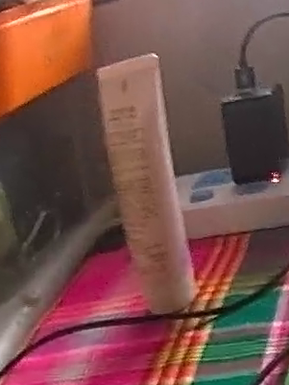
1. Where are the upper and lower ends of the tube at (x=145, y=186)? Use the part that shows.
(x=129, y=58) and (x=174, y=312)
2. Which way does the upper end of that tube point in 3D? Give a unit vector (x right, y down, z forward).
x=-0.24, y=-0.95, z=-0.20
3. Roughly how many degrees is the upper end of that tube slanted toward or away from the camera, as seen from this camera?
Toward by 11 deg
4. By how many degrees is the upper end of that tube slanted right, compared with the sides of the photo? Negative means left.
-10
